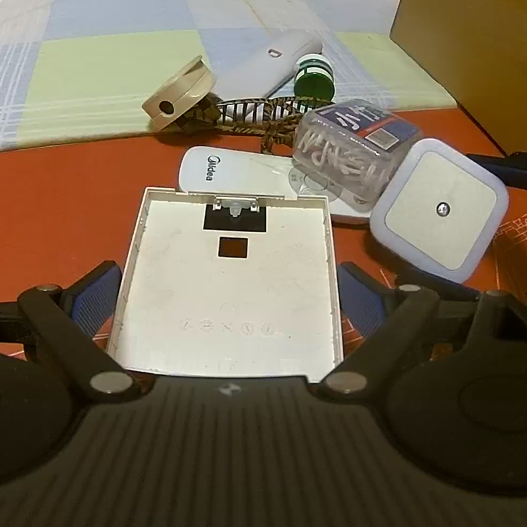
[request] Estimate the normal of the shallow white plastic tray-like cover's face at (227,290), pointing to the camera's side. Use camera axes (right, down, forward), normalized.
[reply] x=0.03, y=-0.53, z=-0.85
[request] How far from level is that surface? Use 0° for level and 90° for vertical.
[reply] 9 degrees
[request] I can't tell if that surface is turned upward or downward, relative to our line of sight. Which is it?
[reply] upward
